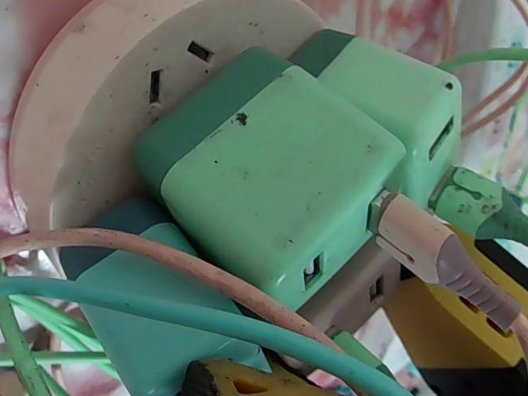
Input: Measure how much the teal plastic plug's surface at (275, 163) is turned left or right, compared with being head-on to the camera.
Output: Left by 3 deg.
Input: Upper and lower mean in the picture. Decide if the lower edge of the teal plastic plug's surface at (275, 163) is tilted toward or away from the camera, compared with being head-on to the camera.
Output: Toward.
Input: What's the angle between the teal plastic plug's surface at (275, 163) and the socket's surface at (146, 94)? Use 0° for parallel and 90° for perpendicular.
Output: 71 deg.
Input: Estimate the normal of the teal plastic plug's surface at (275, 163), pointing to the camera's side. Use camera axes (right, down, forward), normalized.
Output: x=-0.05, y=-0.47, z=-0.88
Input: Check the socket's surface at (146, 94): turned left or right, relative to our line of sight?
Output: Right.
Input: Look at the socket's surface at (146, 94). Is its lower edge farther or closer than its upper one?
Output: Farther.
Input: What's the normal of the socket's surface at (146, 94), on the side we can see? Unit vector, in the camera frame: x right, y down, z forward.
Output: x=0.60, y=0.47, z=-0.65
